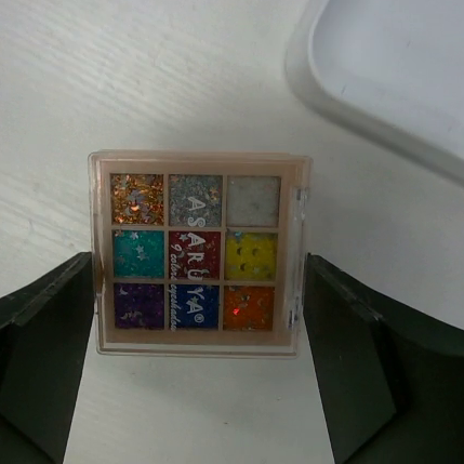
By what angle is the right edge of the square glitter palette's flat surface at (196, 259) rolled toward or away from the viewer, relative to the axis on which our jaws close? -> 0 degrees
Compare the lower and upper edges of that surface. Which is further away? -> lower
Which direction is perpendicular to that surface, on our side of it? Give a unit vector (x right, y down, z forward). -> [0.05, 0.26, -0.96]
